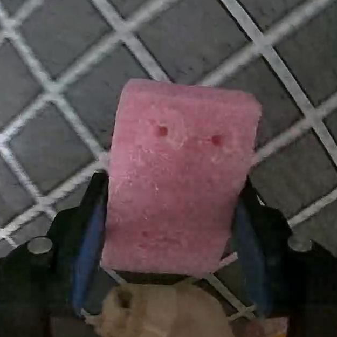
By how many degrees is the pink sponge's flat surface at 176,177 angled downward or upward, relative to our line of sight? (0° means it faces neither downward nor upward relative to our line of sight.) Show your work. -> Normal (right, down, forward): [0.04, 0.47, -0.88]
Result: 30 deg downward
